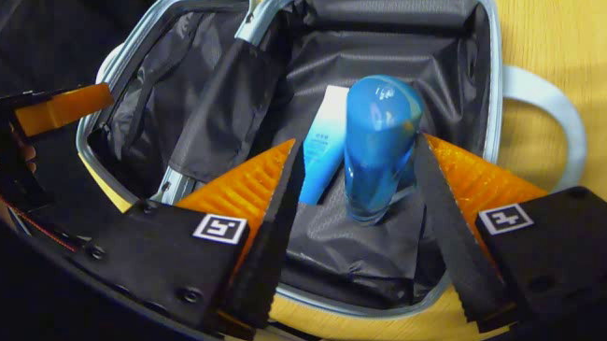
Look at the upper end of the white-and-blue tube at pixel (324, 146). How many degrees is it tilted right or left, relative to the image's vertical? right by 11°
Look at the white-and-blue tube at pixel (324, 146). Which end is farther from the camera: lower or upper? upper
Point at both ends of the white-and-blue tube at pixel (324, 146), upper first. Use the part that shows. (336, 86) and (312, 205)
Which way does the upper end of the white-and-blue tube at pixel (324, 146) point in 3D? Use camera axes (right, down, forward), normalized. x=0.19, y=-0.98, z=0.08
